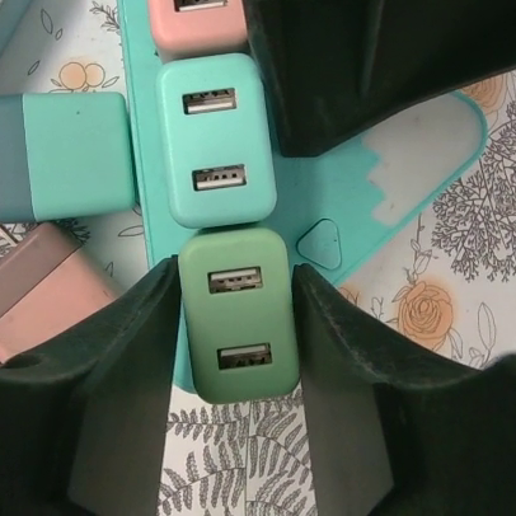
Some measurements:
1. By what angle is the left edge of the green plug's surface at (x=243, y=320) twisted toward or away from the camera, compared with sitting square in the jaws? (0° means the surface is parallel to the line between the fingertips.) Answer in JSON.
{"direction": "toward", "degrees": 4}
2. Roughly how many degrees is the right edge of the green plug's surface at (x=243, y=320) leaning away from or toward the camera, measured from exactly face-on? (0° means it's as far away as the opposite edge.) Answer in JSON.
{"direction": "away", "degrees": 4}
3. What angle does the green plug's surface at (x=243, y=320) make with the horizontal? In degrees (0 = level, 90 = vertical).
8°
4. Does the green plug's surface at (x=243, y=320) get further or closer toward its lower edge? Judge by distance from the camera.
Further
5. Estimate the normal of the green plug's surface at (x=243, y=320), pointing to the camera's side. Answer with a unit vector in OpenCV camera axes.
x=0.10, y=0.07, z=-0.99
